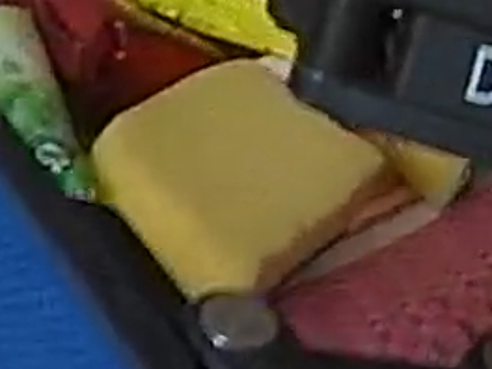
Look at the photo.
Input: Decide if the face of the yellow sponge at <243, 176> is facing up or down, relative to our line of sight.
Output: Up.
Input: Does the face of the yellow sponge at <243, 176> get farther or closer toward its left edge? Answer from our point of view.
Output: Closer.
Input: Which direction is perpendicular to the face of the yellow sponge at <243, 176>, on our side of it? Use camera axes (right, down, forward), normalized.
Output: [0.38, -0.70, -0.60]
